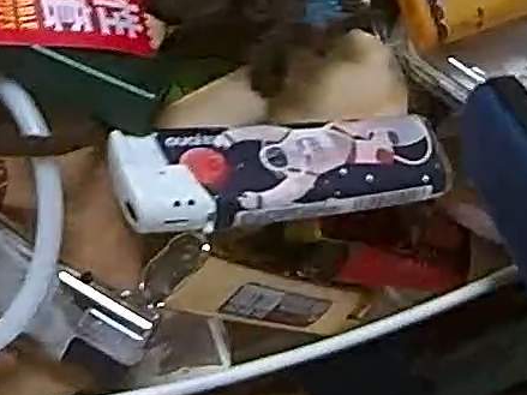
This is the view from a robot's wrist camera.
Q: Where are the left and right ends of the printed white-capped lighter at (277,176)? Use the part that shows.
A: (109,187) and (444,155)
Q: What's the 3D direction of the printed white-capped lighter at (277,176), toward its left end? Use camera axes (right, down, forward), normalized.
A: [-0.92, 0.08, -0.39]
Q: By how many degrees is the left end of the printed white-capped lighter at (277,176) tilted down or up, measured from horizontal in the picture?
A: Down by 5 degrees
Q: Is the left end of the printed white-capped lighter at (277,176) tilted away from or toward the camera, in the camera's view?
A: Toward the camera
